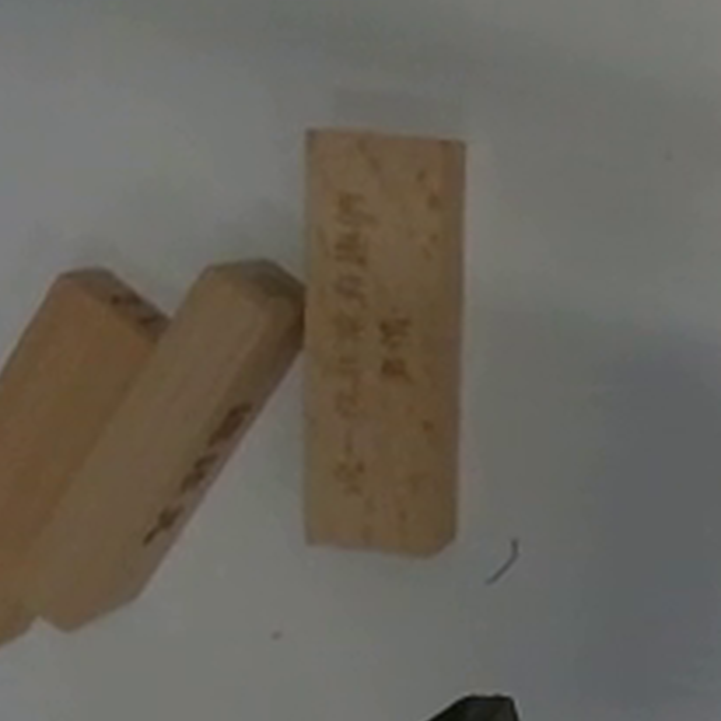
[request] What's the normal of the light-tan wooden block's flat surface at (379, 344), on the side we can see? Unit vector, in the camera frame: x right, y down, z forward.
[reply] [-0.34, 0.12, -0.93]
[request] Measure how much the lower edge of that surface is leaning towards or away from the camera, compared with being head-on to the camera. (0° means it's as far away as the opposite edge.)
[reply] 7 degrees away
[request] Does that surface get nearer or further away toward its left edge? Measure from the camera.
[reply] further away
